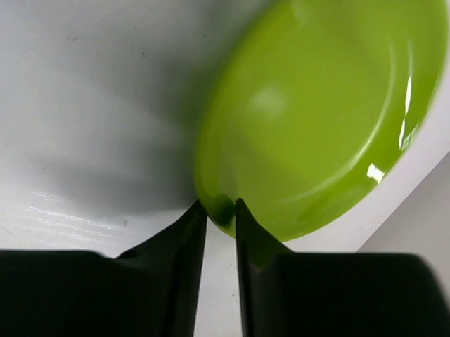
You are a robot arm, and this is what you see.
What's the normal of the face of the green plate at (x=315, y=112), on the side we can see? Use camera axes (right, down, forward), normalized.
x=0.40, y=0.54, z=-0.74
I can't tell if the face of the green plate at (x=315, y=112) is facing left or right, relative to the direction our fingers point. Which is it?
Right
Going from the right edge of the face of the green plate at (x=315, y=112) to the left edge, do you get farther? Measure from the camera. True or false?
False
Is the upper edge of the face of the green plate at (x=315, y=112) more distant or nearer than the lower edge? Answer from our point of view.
Nearer
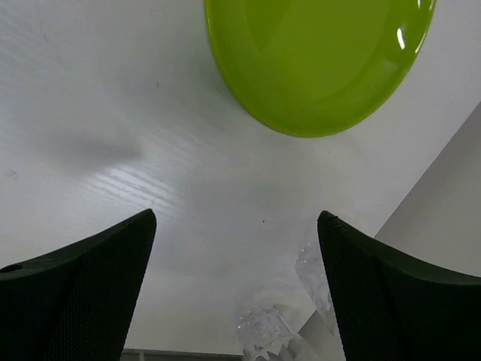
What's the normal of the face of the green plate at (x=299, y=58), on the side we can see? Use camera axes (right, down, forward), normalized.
x=0.36, y=0.40, z=-0.84
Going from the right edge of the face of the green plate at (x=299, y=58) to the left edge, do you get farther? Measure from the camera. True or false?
False
